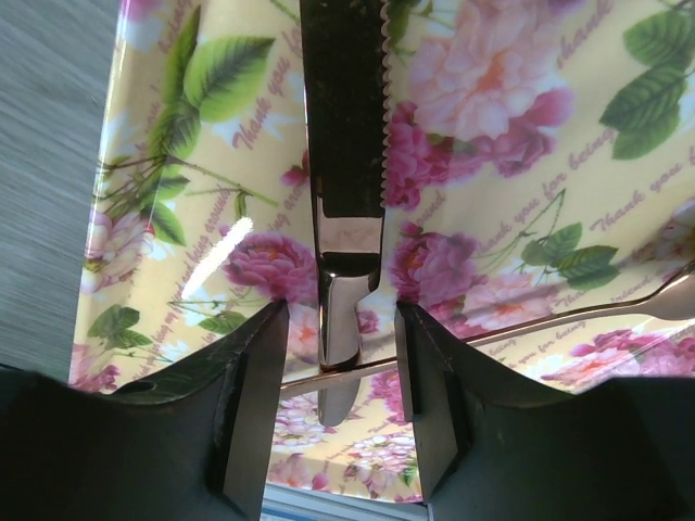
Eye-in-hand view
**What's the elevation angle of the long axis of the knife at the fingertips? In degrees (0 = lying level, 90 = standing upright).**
5 deg.

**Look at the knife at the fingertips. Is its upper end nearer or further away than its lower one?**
Nearer.

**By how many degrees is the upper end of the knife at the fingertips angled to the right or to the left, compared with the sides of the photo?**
1 deg right.

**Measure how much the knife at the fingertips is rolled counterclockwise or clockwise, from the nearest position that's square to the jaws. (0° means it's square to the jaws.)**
1 deg CW.

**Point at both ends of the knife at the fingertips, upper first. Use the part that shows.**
column 350, row 0 and column 342, row 370

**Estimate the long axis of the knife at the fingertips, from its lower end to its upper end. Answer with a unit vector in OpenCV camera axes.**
(0.02, -0.76, -0.65)

